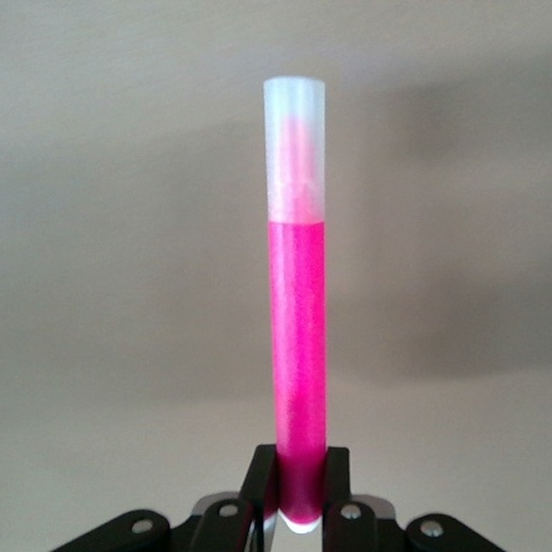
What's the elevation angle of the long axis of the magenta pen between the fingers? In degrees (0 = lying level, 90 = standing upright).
12 degrees
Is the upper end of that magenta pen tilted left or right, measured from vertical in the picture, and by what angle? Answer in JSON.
{"direction": "left", "degrees": 1}
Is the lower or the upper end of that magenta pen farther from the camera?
lower
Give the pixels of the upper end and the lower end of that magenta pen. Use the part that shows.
(295, 77) and (302, 532)
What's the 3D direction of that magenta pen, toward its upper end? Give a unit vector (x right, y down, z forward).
[-0.02, -0.98, -0.20]
